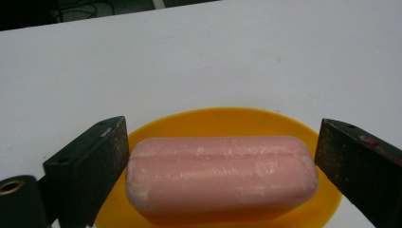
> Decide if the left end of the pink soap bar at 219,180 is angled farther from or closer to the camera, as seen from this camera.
Closer to the camera
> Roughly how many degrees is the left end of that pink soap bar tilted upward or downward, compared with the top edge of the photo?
5° downward
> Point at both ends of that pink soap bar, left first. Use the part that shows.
126,187 and 316,172
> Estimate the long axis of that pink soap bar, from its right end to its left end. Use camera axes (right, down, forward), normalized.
[-1.00, 0.05, -0.07]
